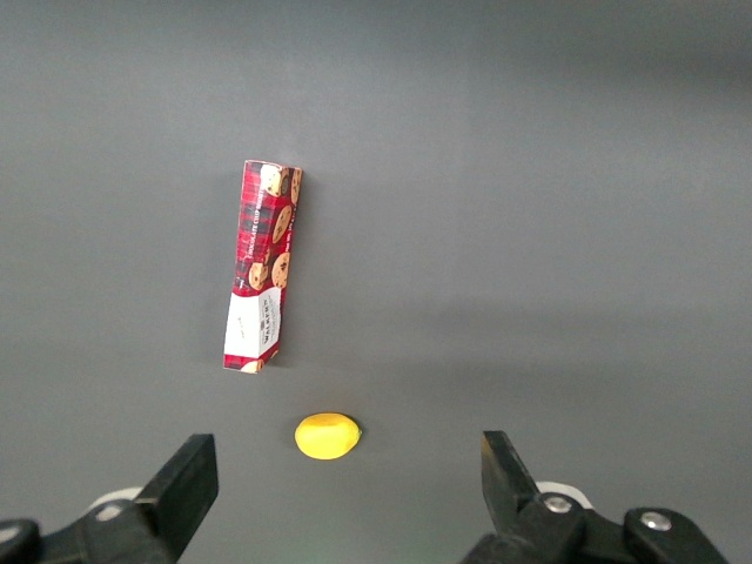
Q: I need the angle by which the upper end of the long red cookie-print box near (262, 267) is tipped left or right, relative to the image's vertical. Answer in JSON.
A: {"direction": "right", "degrees": 7}
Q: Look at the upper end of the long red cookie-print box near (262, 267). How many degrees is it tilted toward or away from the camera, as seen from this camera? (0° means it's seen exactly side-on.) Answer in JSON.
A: {"direction": "toward", "degrees": 12}
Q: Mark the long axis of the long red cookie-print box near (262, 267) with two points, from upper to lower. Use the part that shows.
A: (275, 163) and (249, 372)
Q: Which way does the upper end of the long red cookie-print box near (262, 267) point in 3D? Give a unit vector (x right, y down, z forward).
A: (0.17, -0.97, -0.19)
